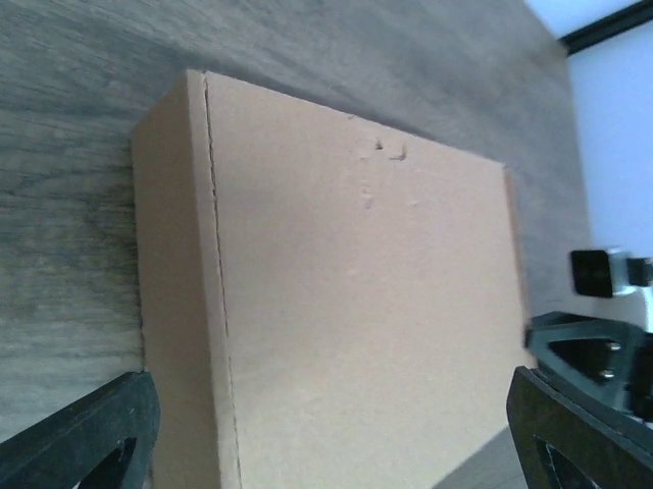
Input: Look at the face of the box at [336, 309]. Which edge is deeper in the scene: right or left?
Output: The right edge
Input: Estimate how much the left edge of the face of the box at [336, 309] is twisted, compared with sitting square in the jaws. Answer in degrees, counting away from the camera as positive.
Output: -44
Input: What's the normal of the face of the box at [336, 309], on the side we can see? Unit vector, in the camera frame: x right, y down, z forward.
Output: (0.69, -0.12, -0.72)
